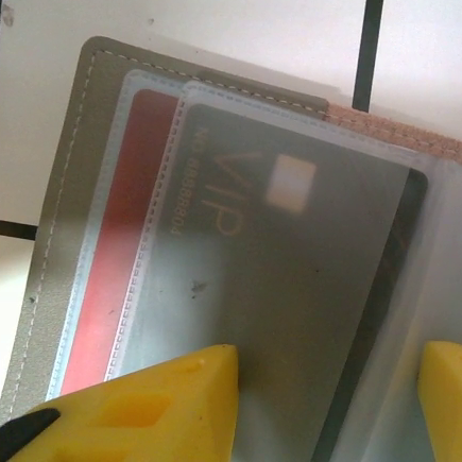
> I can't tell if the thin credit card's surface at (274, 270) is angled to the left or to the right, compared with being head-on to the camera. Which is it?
Left
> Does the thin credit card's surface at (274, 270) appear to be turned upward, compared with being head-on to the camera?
No
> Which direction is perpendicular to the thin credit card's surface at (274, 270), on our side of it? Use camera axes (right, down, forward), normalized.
(-0.30, 0.08, -0.95)
